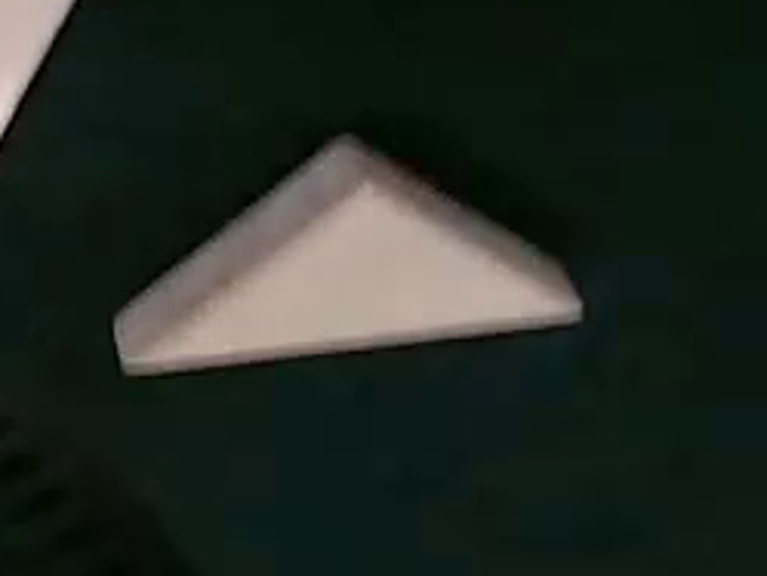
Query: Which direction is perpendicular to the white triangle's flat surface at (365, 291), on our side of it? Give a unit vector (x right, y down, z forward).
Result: [0.21, 0.74, -0.63]
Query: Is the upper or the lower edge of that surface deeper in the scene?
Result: The lower edge
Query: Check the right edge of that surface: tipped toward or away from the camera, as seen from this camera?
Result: Away from the camera
